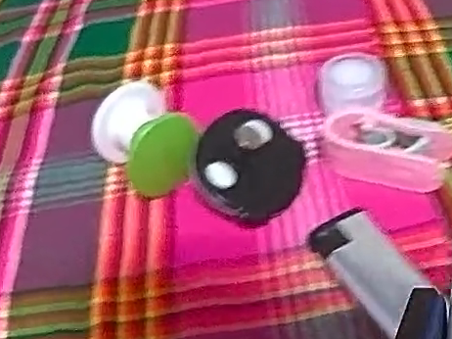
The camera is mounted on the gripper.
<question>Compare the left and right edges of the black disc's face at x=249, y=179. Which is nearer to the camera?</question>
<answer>The left edge</answer>
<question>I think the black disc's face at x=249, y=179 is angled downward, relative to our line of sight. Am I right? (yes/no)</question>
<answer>No</answer>
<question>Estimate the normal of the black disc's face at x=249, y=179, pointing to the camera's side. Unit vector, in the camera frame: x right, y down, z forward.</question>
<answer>[0.29, -0.48, -0.83]</answer>
